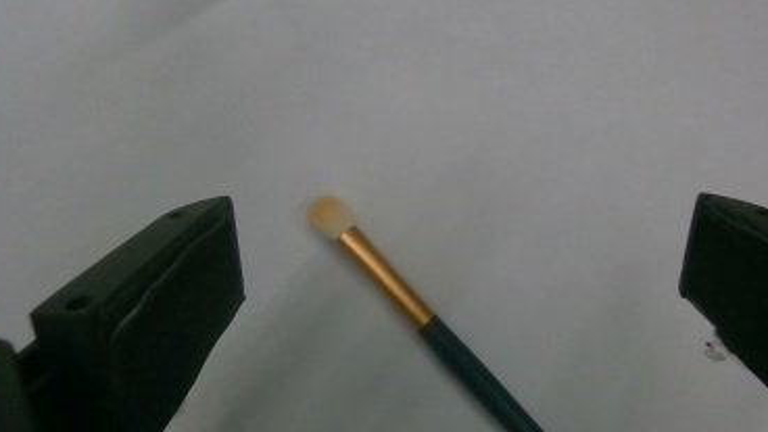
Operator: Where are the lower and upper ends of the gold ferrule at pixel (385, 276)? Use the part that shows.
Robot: (427, 322) and (345, 231)
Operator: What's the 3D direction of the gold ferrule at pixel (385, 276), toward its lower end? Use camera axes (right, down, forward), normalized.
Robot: (0.67, 0.74, -0.05)
